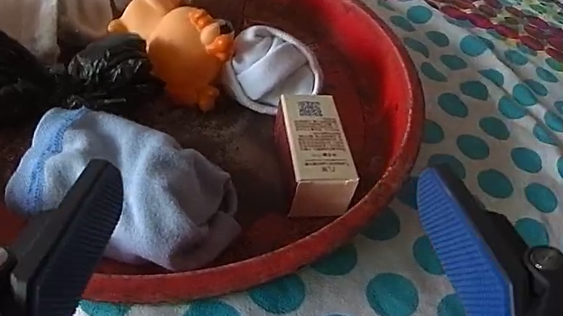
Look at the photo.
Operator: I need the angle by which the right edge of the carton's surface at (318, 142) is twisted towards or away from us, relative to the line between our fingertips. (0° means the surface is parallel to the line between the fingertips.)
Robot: Away by 5°.
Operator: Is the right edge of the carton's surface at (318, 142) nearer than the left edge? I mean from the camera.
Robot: No.
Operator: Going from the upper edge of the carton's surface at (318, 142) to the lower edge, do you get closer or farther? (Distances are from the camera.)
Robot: Closer.
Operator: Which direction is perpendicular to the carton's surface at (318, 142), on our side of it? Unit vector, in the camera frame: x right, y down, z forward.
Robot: (0.12, -0.68, -0.73)
